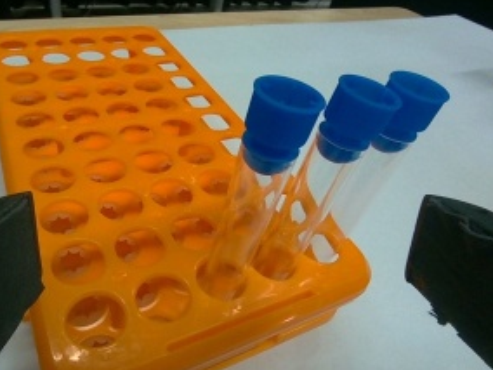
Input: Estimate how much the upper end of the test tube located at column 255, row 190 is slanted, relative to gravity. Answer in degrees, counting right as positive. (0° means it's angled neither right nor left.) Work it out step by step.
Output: Ends: upper column 294, row 80; lower column 216, row 297
Axis, lower to upper (right, down, forward): (0.22, -0.67, -0.71)
Up: (0.23, -0.73, -0.65)
Result: 1
